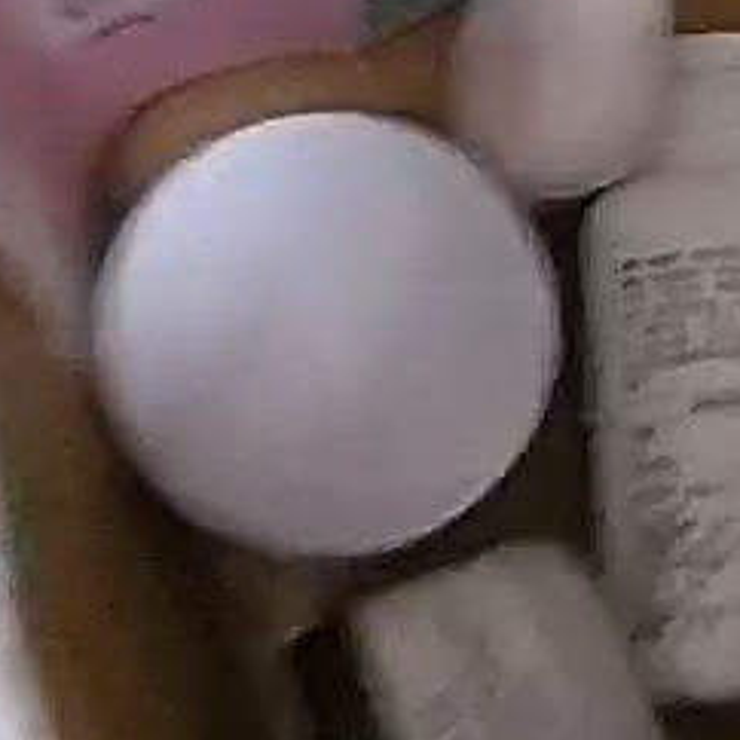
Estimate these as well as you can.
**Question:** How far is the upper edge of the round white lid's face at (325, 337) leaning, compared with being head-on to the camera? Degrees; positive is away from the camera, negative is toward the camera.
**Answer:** 6

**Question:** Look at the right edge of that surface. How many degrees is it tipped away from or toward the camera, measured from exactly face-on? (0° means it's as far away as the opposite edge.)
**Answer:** 1° away from the camera

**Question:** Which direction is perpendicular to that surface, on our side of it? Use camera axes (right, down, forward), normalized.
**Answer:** [0.04, -0.09, -1.00]

